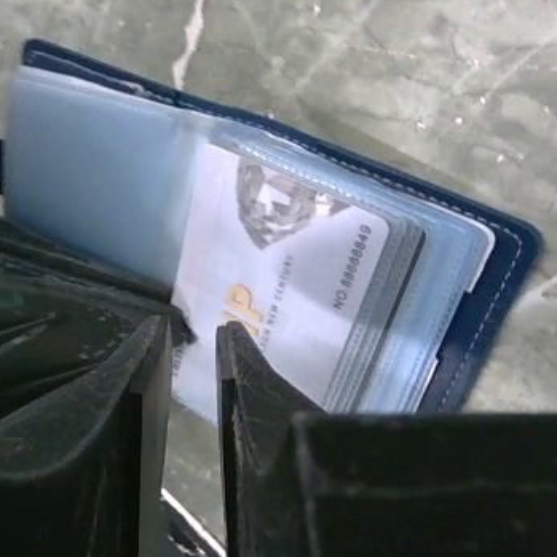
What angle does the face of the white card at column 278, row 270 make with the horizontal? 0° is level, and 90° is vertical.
7 degrees
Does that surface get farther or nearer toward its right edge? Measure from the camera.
nearer
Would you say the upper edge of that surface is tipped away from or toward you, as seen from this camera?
toward
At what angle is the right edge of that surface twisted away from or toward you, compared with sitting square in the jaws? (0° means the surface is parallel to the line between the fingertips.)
34 degrees toward
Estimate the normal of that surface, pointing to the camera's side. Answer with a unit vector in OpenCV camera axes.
x=-0.49, y=0.33, z=-0.81
